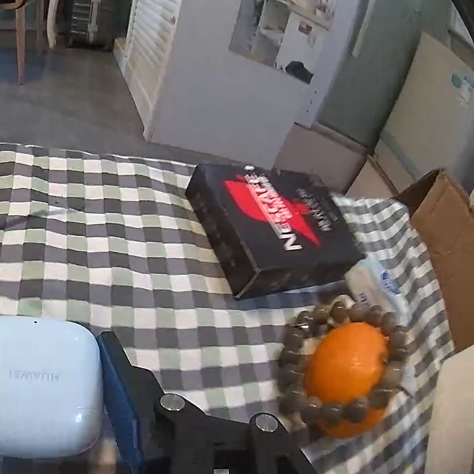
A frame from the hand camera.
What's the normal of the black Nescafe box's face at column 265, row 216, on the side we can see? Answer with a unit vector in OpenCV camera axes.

x=0.44, y=-0.63, z=-0.64

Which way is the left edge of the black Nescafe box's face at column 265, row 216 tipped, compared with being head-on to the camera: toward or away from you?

toward

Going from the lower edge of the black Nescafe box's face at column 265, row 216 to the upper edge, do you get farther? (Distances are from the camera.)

yes

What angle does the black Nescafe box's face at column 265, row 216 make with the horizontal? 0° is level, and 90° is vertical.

4 degrees

